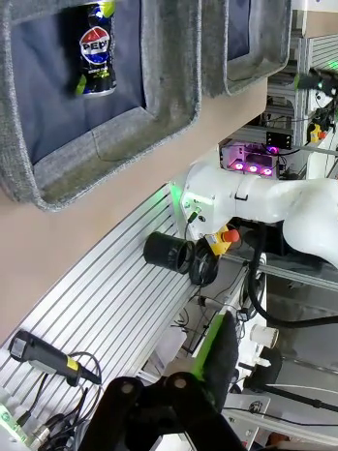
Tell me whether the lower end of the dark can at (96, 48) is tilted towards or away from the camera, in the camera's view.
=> away
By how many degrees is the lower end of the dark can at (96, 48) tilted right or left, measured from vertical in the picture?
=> 0°
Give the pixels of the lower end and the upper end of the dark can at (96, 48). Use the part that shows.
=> (98, 96) and (97, 1)
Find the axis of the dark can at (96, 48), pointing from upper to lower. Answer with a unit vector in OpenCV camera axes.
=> [0.08, 0.78, 0.61]
